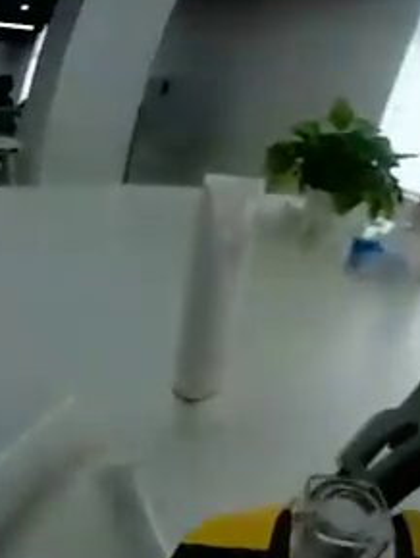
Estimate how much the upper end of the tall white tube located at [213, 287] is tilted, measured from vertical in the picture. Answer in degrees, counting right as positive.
11
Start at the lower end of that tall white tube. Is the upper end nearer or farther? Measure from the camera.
Nearer
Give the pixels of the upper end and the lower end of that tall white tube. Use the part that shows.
[239, 175] and [194, 401]
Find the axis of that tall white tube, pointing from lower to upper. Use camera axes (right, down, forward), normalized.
[0.19, -0.95, -0.25]
